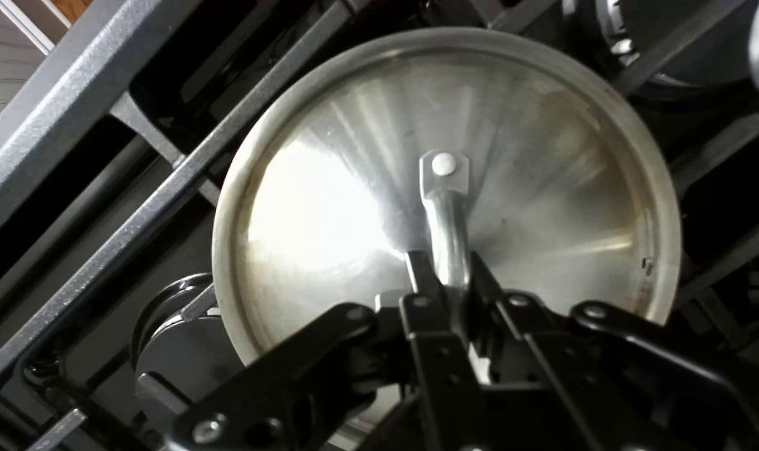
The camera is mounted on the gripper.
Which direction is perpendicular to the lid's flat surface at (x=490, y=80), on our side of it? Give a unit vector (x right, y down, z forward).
[-0.03, 0.07, -1.00]
